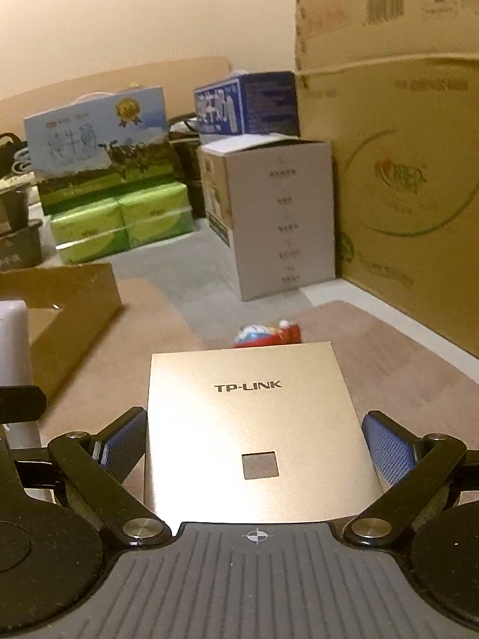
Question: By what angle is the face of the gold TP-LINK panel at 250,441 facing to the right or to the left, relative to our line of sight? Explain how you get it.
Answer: Normal (right, down, forward): [-0.01, -0.77, -0.64]
Result: 0 degrees

